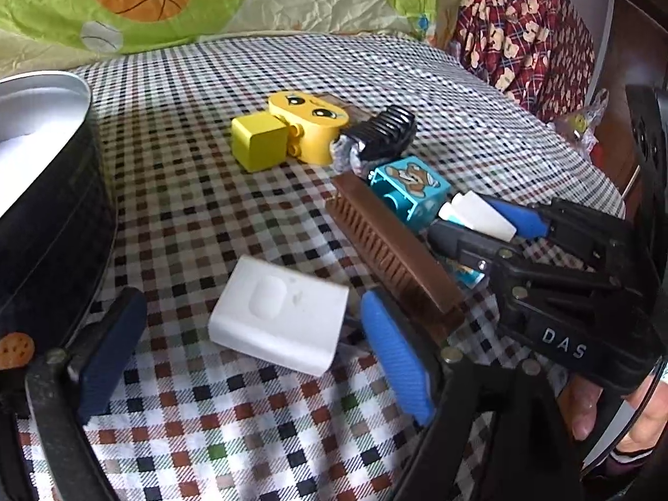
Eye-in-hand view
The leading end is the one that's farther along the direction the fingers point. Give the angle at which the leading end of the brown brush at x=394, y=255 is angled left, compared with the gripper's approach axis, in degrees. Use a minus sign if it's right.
24
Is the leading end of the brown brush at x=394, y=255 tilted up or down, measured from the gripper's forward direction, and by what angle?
Up by 28 degrees
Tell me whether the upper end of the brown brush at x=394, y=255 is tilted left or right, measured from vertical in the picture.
Left
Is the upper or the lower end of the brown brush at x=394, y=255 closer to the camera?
The lower end
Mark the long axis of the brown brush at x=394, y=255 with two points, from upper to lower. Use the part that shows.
x=331, y=180 and x=453, y=332
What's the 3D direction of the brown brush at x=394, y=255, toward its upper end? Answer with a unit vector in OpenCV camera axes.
[-0.52, -0.72, 0.46]
